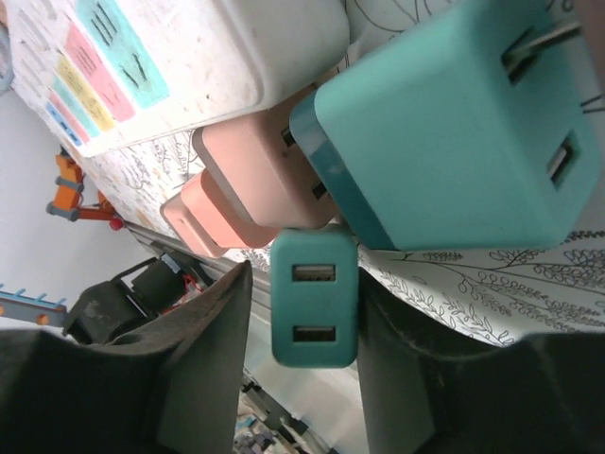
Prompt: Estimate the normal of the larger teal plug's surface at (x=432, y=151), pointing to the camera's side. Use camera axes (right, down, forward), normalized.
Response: x=-0.63, y=0.60, z=-0.49

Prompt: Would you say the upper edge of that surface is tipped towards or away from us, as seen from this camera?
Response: Towards us.

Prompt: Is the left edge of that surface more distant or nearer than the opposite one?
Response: More distant.

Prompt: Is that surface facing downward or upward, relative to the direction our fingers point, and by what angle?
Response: Downward by 1 degree.

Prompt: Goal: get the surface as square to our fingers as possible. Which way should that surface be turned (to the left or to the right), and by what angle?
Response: Turn it to the right by 39 degrees.

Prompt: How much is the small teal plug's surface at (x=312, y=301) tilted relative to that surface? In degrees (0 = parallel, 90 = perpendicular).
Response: 51 degrees.

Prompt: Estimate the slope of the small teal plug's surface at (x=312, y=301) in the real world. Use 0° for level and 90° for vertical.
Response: 52 degrees.

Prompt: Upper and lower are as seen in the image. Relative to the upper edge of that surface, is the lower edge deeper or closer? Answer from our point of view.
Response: Deeper.

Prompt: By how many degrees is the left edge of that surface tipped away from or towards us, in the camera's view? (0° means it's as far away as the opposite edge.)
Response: Away from us by 4 degrees.

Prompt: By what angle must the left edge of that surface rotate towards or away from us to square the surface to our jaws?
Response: Turn it towards us by 4 degrees.

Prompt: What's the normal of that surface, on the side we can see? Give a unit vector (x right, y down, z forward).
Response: x=-0.09, y=0.16, z=-0.98

